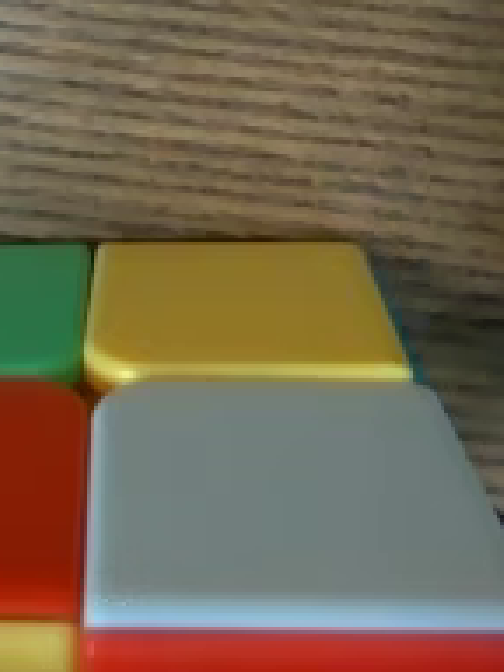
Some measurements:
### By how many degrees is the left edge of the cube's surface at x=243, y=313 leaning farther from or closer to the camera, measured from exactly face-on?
closer by 4 degrees

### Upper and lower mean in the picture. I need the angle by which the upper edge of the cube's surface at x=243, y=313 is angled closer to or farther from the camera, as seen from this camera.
farther by 66 degrees

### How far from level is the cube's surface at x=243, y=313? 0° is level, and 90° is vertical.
88 degrees

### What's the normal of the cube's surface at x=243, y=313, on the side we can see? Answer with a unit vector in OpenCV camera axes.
(0.04, -0.91, -0.42)

